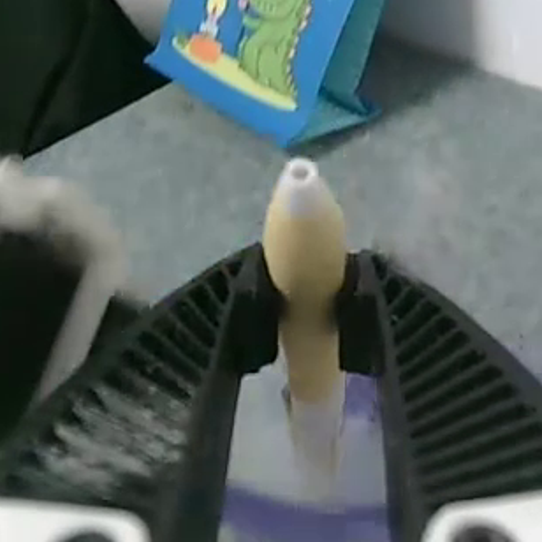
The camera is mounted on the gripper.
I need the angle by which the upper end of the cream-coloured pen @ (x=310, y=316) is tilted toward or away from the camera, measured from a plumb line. 4° toward the camera
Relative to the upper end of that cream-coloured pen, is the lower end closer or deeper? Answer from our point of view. deeper
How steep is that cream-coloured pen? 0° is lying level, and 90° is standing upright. 81°
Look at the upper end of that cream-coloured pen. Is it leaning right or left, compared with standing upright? right
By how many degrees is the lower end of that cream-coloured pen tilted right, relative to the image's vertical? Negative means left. 4
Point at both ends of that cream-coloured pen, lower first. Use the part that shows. (x=322, y=492) and (x=300, y=158)
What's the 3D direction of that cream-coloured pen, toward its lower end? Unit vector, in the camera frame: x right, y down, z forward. [0.08, 0.72, 0.69]
